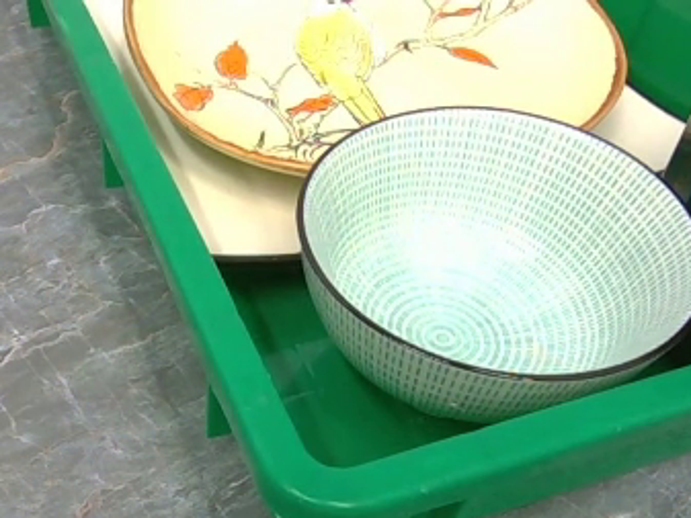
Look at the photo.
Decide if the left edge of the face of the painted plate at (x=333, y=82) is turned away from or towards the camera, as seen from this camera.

towards the camera

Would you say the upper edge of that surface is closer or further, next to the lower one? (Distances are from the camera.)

further

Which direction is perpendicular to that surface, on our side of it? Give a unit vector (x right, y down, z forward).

[0.13, -0.75, -0.65]

